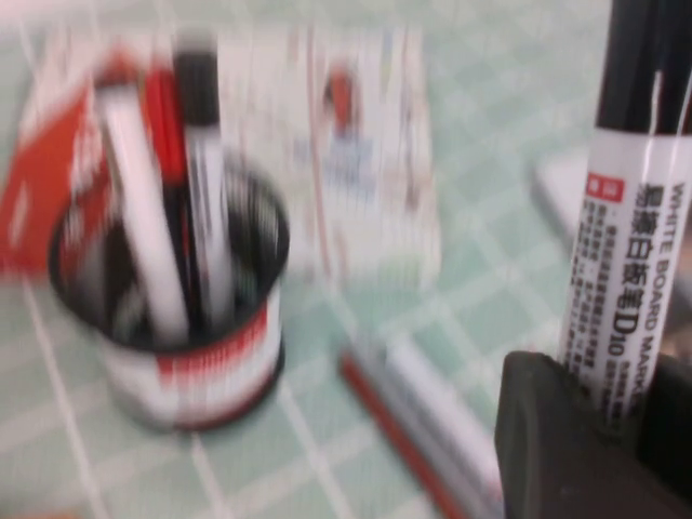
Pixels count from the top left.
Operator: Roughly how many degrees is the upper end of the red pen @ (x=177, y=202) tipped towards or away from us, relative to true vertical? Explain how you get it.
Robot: Ends: upper (x=156, y=67); lower (x=196, y=329)
Axis, lower to upper (right, down, forward): [-0.04, -0.92, -0.38]
Up: [0.06, -0.58, -0.81]
Result: away by 32 degrees
